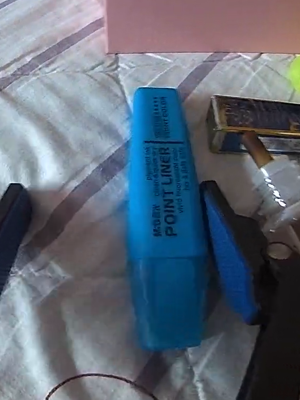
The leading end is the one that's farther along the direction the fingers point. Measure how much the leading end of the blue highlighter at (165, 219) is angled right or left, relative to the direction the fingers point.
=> 0 degrees
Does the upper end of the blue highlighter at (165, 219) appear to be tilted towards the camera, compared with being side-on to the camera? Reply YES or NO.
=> NO
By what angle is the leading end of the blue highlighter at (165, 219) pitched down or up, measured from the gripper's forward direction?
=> 33 degrees up
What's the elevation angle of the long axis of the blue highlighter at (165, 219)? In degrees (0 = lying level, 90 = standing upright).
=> 1 degree
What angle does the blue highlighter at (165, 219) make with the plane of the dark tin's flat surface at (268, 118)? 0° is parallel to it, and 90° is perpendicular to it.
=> 2 degrees
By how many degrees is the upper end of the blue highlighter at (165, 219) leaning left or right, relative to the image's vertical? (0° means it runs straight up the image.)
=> 5 degrees left
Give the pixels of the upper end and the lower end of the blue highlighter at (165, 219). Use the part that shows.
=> (151, 86) and (174, 350)
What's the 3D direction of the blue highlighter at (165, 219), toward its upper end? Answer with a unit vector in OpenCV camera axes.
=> [-0.07, -0.90, 0.43]
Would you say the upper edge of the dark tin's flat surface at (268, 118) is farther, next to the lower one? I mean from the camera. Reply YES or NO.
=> YES
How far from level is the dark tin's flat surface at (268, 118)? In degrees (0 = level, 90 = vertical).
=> 1 degree
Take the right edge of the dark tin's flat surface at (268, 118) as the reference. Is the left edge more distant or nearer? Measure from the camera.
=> nearer
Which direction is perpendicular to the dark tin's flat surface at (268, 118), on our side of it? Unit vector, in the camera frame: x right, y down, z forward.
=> [0.10, -0.40, -0.91]
